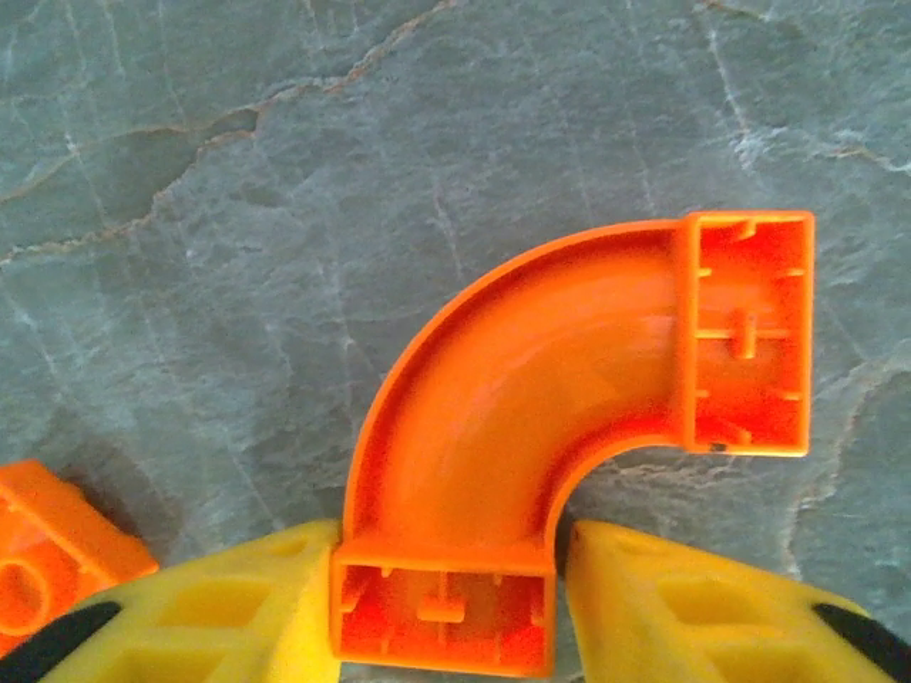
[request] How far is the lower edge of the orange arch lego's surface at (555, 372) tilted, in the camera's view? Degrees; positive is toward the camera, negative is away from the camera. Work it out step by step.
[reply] Normal (right, down, forward): [-0.13, 0.03, -0.99]
Result: -5
